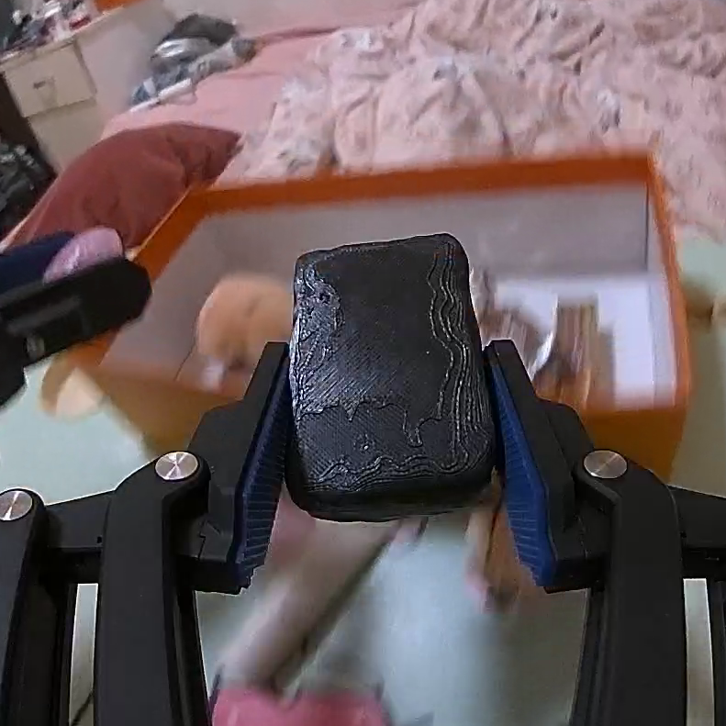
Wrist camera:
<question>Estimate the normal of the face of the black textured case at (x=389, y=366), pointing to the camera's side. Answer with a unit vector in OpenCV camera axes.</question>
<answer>[-0.16, -0.46, -0.87]</answer>
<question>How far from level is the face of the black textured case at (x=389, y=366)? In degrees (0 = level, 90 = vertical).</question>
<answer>15°</answer>
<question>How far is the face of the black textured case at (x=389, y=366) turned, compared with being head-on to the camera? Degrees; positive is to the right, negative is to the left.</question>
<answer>-8</answer>
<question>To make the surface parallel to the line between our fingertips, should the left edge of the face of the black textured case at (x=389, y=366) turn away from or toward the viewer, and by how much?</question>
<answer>turn it toward the viewer by 7°</answer>
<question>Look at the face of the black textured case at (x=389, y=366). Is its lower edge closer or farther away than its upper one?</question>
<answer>closer</answer>
